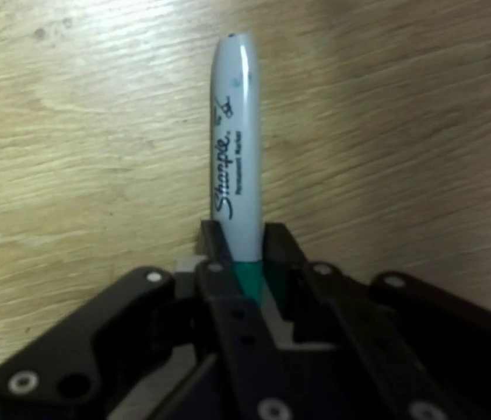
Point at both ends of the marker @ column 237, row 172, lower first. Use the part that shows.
column 246, row 303 and column 228, row 34

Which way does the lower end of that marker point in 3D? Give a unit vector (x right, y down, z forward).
x=0.06, y=1.00, z=0.03

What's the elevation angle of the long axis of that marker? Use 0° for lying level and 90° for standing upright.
9 deg.

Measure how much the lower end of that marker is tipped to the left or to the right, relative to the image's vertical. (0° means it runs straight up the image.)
Right by 4 deg.

